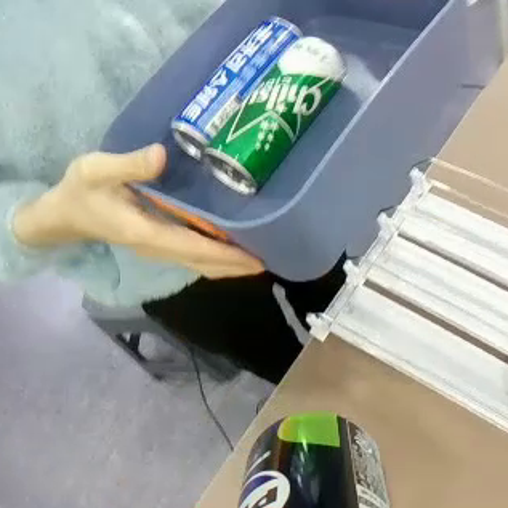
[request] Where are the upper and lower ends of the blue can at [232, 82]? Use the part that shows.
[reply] [287, 19] and [180, 148]
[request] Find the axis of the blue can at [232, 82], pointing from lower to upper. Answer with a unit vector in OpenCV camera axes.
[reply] (0.55, -0.82, 0.18)
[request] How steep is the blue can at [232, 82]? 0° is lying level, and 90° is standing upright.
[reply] 3°
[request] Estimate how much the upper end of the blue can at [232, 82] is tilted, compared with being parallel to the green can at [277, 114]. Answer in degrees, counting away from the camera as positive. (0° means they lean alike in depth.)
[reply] 1
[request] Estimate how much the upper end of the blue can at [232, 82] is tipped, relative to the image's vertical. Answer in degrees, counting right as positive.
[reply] 40
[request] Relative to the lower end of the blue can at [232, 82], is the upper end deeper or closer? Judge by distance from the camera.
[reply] deeper
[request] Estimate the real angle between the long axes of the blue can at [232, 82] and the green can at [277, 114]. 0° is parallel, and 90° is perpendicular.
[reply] 1°
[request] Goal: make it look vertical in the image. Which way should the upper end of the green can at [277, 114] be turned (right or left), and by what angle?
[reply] turn it left by 37°
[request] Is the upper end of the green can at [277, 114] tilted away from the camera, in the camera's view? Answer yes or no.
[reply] yes
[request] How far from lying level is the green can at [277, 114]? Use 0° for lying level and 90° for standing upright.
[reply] 4°
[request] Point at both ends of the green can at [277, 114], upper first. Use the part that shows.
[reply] [331, 46] and [225, 184]
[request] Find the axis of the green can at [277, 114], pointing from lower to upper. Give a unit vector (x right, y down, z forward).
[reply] (0.55, -0.82, 0.16)
